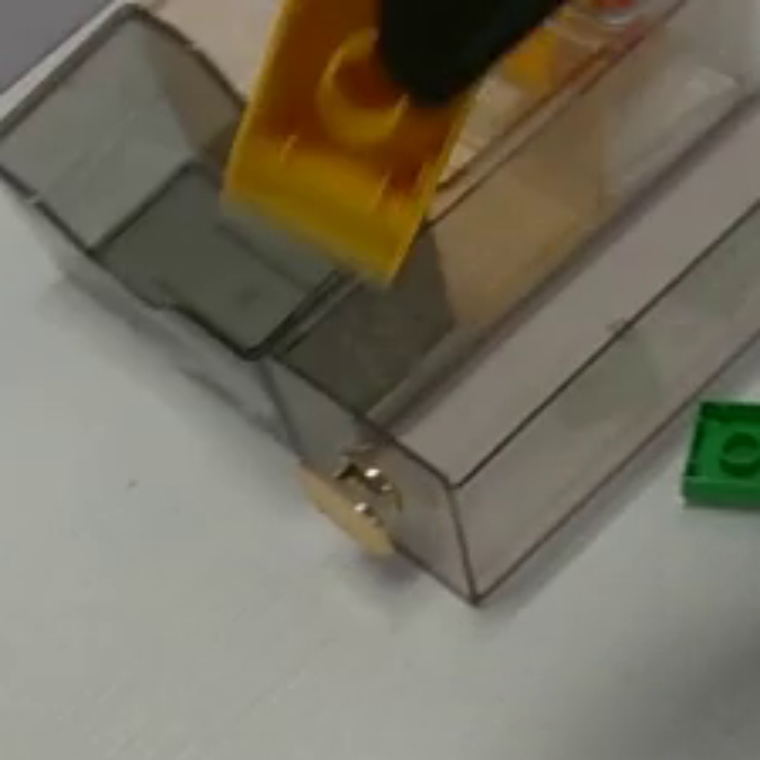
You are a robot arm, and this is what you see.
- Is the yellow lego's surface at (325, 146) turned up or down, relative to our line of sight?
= Down.
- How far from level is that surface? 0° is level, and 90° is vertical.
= 57°.
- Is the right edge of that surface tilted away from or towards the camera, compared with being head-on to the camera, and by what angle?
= 14° towards the camera.
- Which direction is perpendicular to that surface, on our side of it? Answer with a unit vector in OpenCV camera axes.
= x=-0.21, y=0.29, z=-0.94
